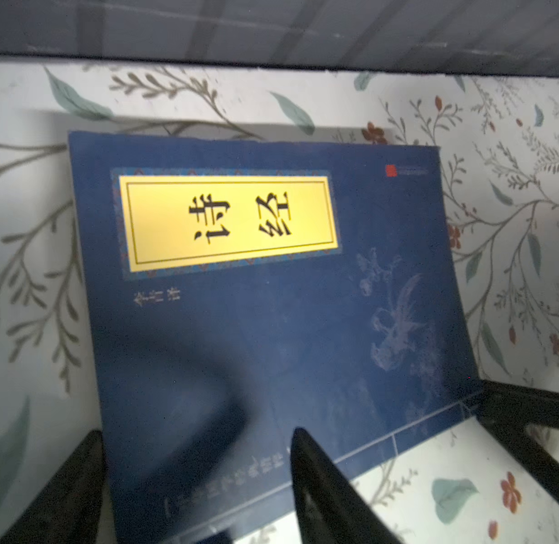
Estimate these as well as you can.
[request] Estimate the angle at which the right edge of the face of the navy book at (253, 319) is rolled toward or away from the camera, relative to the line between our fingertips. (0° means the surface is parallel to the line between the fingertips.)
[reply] away from the camera by 21 deg
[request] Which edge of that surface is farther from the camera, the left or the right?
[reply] the right edge
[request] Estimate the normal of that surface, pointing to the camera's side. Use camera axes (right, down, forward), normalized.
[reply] (0.59, -0.16, -0.79)
